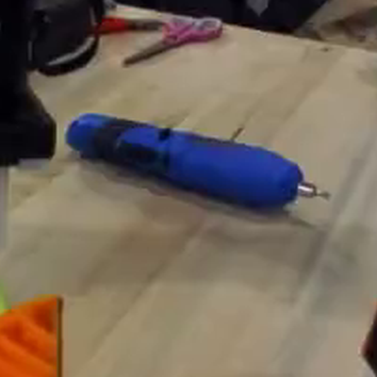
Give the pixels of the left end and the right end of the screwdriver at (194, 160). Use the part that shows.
(68, 127) and (327, 196)
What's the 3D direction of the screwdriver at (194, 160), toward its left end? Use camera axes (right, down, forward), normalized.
[-0.91, -0.28, 0.32]
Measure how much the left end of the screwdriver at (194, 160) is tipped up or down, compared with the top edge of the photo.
15 deg up
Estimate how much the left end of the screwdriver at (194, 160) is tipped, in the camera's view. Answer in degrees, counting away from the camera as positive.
19
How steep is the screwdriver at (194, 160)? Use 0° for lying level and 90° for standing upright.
1 deg
